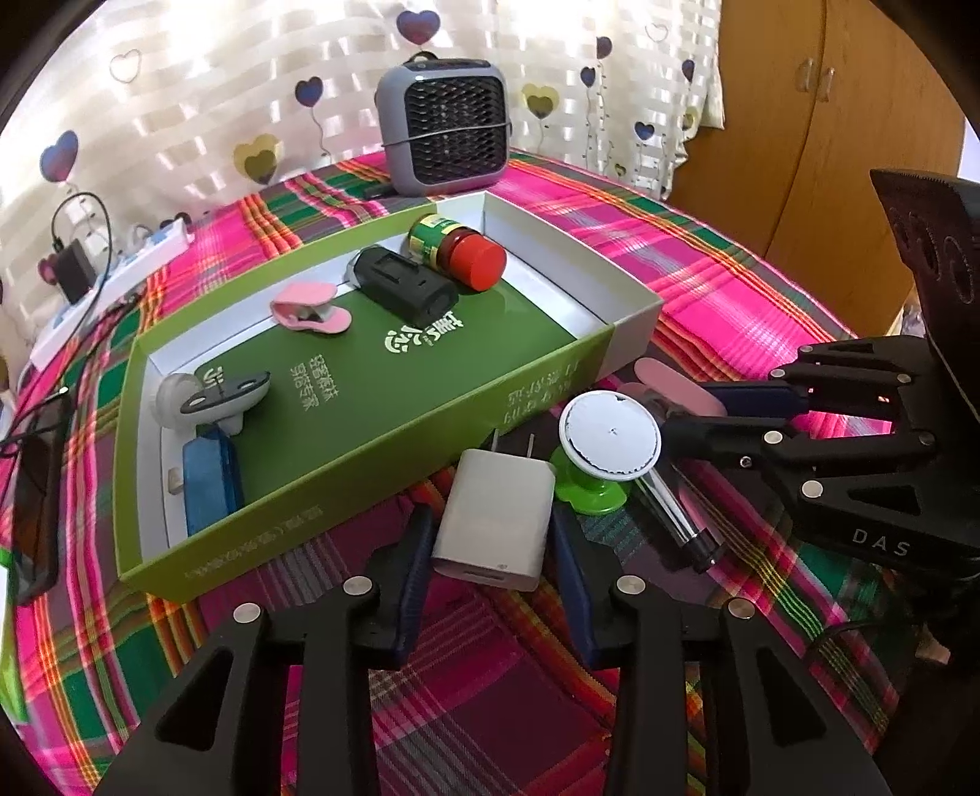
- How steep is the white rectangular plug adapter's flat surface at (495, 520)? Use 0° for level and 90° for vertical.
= 3 deg
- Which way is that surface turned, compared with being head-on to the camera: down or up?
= up
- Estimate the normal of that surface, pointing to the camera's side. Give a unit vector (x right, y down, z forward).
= (0.00, -0.67, -0.74)
